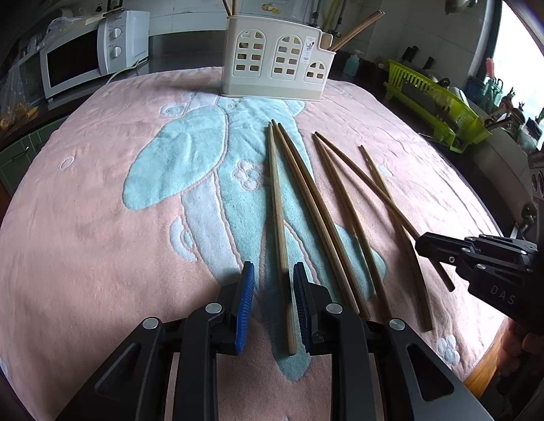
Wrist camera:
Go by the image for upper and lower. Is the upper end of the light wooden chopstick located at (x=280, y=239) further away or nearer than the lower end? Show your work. Ends: upper (x=268, y=123); lower (x=292, y=355)
Axis, lower to upper (right, down, forward): [-0.06, -0.78, 0.62]
Result: Further away
